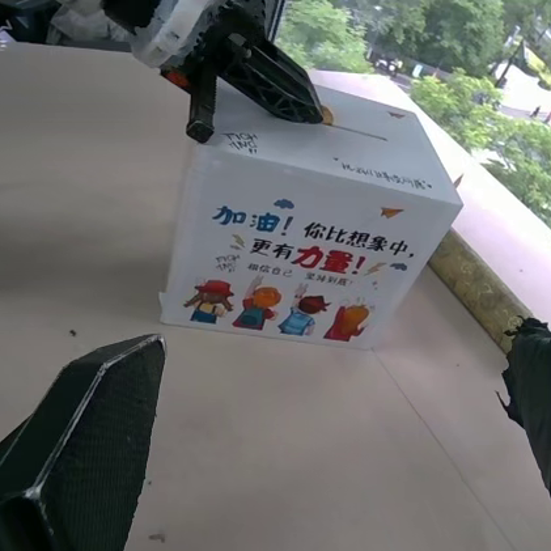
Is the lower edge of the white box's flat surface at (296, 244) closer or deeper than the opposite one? Deeper
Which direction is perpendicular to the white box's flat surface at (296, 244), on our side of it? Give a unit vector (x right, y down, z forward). (0.08, 0.62, -0.78)
